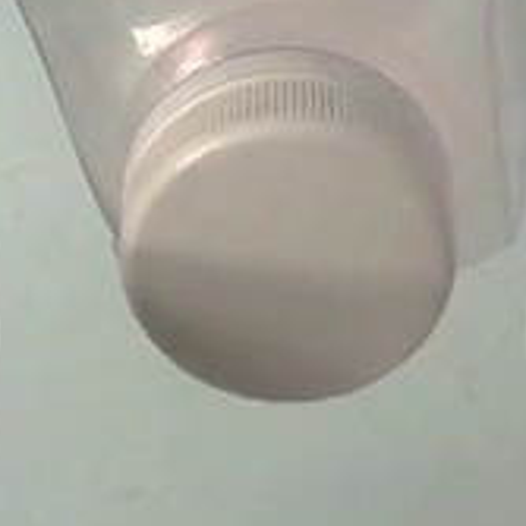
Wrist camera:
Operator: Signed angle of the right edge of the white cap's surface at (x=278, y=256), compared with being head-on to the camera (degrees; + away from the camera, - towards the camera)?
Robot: -2
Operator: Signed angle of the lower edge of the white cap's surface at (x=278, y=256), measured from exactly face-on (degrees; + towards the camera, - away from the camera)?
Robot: -28
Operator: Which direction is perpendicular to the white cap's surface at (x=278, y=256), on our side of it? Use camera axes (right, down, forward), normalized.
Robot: [-0.04, 0.47, -0.88]
